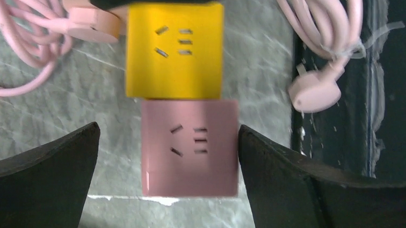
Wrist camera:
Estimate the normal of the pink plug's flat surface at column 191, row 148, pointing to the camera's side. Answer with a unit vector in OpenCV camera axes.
[0.13, 0.03, -0.99]
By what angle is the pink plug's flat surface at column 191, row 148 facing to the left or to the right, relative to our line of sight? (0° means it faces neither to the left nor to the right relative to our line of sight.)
5° right
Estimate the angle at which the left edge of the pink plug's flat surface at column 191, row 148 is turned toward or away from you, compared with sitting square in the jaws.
1° toward
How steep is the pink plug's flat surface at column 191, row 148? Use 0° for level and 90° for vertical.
3°
